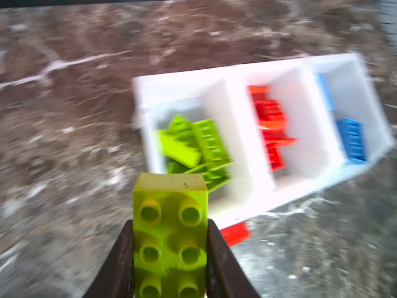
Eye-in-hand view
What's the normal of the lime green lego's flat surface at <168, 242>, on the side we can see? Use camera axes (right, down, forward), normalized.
[0.14, 0.22, -0.97]
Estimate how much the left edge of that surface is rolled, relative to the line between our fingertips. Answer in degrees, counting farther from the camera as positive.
1
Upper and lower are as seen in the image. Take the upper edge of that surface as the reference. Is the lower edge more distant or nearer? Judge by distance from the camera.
More distant.
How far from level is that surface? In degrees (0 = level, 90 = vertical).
23°.
